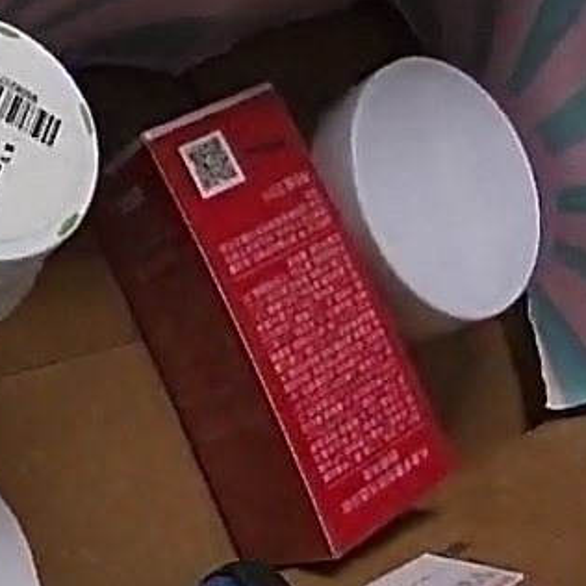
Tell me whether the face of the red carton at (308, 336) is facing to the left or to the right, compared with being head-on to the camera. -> to the right
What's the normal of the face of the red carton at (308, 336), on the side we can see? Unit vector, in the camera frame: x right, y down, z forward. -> (0.54, -0.24, -0.81)
